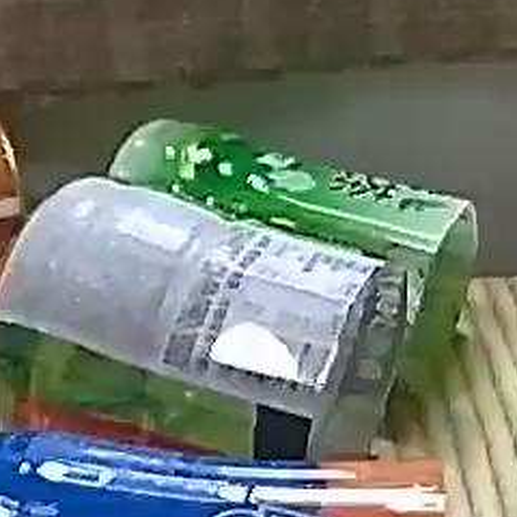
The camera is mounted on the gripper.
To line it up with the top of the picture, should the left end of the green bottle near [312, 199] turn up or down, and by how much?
turn it 19° down
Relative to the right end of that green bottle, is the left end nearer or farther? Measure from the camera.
farther
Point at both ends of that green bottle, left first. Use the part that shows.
[125, 135] and [497, 264]
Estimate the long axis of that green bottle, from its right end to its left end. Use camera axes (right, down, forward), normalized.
[-0.86, -0.32, 0.39]
